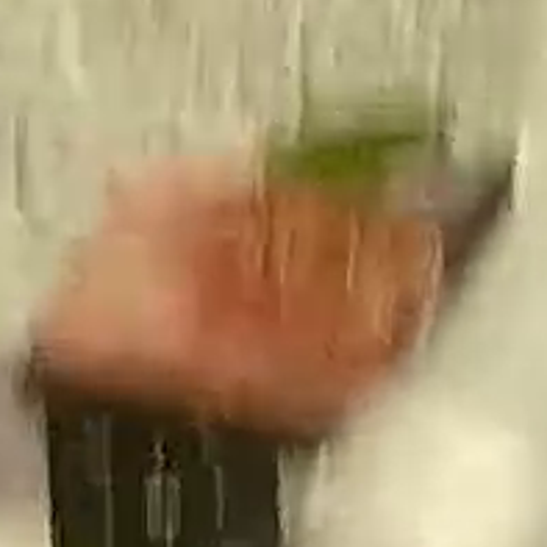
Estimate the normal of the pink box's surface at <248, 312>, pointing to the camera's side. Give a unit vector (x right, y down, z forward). [0.01, -0.74, -0.67]
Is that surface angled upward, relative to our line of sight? Yes
